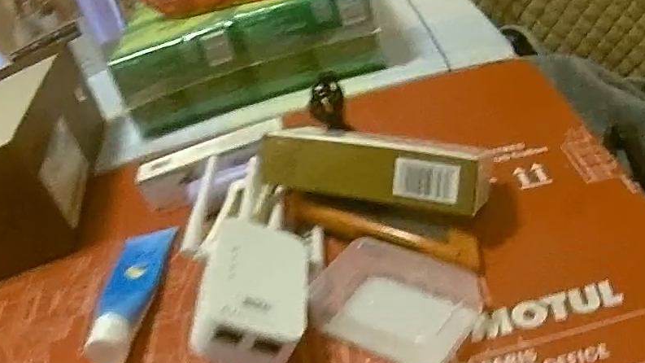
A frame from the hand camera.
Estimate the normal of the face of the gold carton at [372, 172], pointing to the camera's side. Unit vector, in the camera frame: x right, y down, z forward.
(-0.41, 0.15, -0.90)
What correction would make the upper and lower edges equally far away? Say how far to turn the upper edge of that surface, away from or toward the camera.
Turn it away from the camera by 8°
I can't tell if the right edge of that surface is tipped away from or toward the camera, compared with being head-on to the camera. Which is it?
Toward the camera
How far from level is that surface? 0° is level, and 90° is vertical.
61°
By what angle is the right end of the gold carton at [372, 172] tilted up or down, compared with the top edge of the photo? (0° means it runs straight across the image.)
Down by 10°
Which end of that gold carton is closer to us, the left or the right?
The right end
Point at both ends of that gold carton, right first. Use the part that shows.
[488, 194] and [255, 154]
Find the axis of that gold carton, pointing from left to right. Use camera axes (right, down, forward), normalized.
(0.92, 0.16, -0.37)
